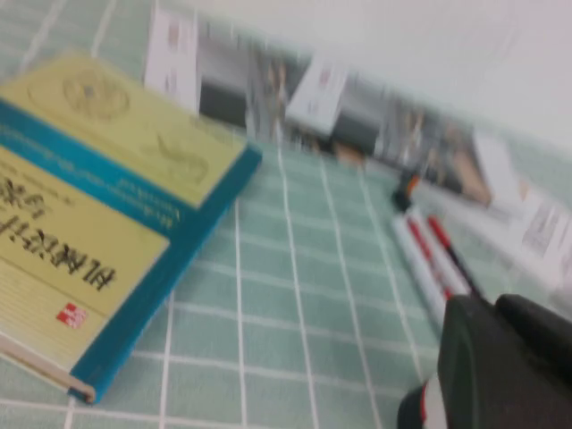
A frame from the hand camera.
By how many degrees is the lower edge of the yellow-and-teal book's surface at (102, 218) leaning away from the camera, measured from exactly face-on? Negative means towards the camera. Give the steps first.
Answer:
Normal (right, down, forward): x=0.41, y=-0.68, z=-0.61
Result: -44
